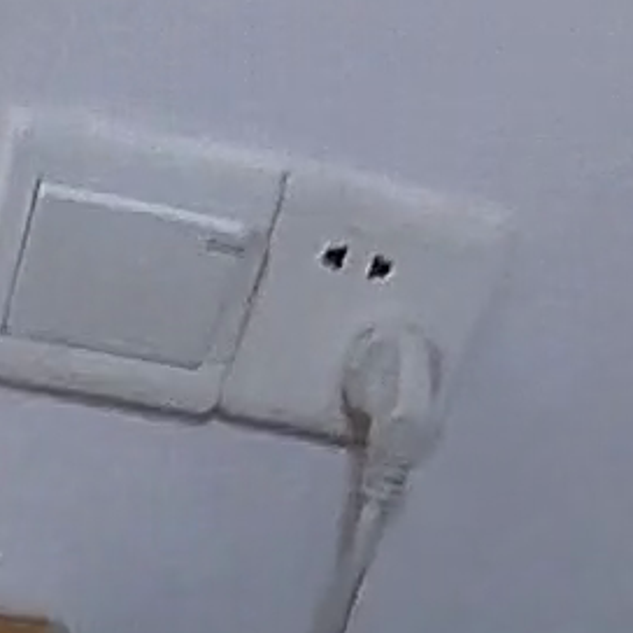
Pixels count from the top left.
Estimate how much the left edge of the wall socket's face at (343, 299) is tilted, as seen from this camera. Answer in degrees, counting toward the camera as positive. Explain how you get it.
Normal (right, down, forward): (0.38, 0.46, -0.80)
Result: 26
